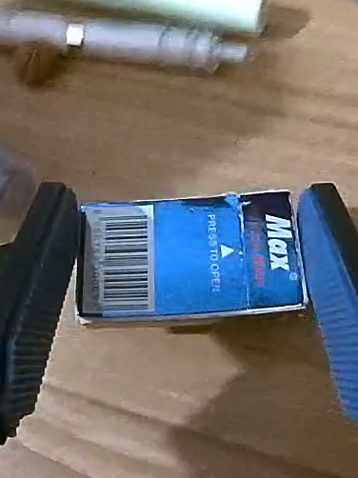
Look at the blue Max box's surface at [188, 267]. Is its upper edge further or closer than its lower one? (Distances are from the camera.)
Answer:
Further.
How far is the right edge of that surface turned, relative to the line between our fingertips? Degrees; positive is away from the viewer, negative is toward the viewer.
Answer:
2
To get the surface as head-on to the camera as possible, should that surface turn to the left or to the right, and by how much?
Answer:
Turn it left by 3°.
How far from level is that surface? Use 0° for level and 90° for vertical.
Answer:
10°.
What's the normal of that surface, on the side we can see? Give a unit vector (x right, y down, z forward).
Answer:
(0.03, -0.32, -0.95)
